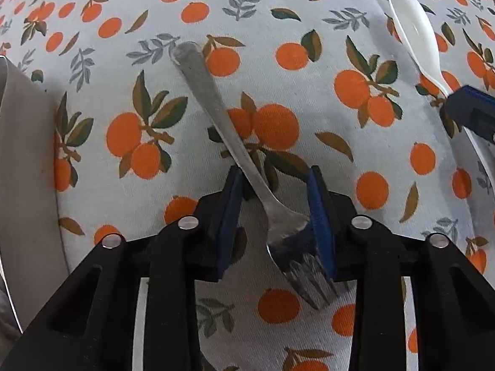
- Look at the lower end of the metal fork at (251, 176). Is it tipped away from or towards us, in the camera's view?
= Towards us
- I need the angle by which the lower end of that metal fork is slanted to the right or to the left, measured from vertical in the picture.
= To the right by 30°
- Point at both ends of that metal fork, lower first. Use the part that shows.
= (331, 303) and (182, 42)
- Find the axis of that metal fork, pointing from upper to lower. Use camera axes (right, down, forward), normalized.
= [0.48, 0.87, -0.13]
